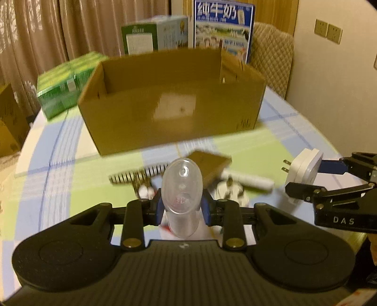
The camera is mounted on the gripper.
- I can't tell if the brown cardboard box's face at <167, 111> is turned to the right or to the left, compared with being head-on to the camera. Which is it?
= To the right
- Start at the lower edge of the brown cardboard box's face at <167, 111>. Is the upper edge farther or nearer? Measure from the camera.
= Nearer
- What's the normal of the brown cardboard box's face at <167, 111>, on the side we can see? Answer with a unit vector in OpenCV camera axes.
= [0.26, 0.75, -0.61]
